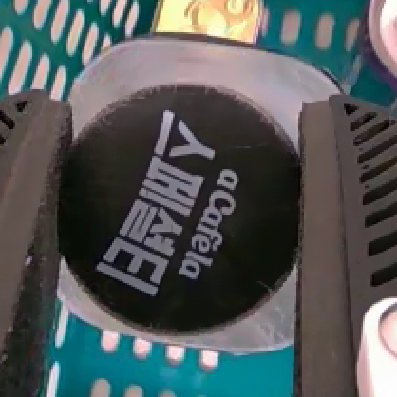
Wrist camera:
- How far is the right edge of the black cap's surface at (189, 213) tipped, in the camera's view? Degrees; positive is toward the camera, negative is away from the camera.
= 7
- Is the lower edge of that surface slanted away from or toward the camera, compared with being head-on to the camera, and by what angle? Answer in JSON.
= {"direction": "away", "degrees": 7}
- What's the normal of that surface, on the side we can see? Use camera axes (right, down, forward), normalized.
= [-0.10, 0.10, -0.99]
